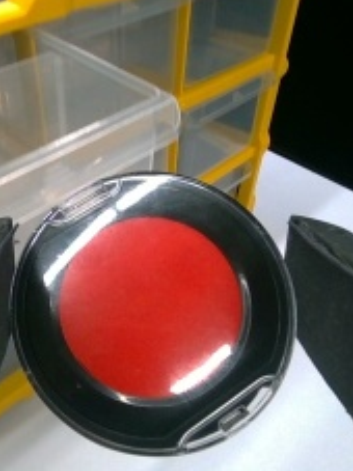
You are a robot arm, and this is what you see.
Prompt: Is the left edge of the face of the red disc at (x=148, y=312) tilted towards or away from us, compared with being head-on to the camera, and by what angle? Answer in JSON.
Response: {"direction": "towards", "degrees": 4}

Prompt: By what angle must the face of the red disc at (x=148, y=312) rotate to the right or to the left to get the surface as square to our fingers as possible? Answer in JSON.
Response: {"turn": "right", "degrees": 2}

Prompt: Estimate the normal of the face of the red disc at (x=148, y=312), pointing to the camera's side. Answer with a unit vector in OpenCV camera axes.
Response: (0.12, -0.29, -0.95)

